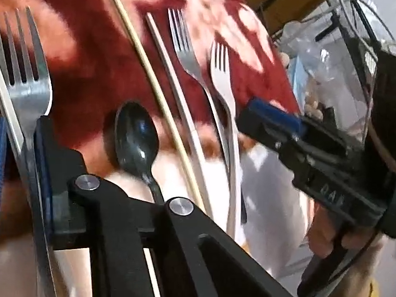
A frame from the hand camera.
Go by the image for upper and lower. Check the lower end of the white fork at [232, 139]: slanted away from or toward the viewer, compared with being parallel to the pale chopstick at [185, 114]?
Toward

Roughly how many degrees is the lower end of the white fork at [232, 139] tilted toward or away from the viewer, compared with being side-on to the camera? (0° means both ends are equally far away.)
Toward by 17 degrees

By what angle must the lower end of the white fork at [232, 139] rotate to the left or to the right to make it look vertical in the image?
Turn it left by 6 degrees

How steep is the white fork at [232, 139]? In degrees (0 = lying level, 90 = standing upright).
1 degree

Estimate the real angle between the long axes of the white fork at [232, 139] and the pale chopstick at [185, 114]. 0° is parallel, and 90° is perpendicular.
20 degrees

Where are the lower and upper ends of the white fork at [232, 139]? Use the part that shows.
[235, 238] and [214, 41]

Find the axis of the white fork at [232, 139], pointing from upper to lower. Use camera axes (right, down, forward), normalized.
x=0.10, y=0.96, z=-0.26

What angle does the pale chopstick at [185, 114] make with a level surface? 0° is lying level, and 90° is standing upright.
1 degree

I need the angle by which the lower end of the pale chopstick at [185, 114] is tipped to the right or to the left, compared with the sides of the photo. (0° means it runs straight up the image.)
Right by 17 degrees

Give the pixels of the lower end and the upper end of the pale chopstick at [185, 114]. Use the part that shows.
[211, 217] and [147, 12]

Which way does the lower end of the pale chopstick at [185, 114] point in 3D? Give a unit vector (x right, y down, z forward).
x=0.31, y=0.95, z=0.01

